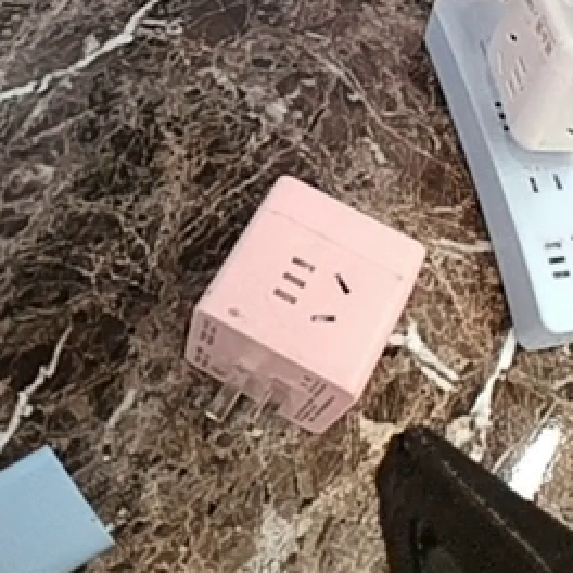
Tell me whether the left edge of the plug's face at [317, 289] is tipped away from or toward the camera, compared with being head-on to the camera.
toward the camera

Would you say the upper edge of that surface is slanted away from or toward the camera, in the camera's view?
away from the camera

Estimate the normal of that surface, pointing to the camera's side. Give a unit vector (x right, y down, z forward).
(0.16, -0.38, -0.91)

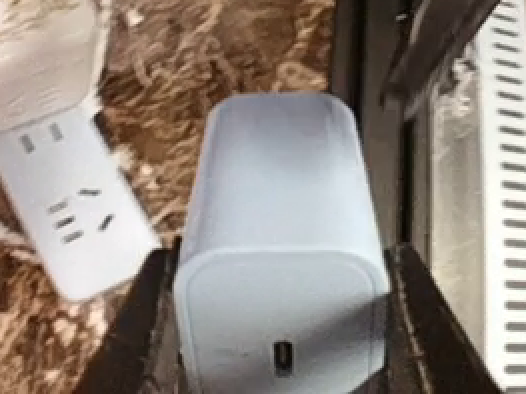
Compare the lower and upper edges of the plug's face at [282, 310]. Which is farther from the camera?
the lower edge

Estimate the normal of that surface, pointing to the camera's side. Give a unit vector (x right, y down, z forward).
(-0.01, 0.53, -0.85)

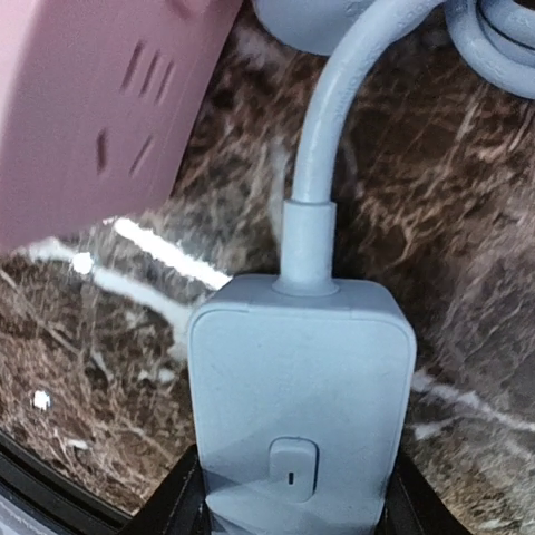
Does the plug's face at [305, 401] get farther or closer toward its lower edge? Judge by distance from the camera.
farther

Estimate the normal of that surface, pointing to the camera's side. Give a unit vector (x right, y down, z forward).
(-0.16, 0.19, -0.97)

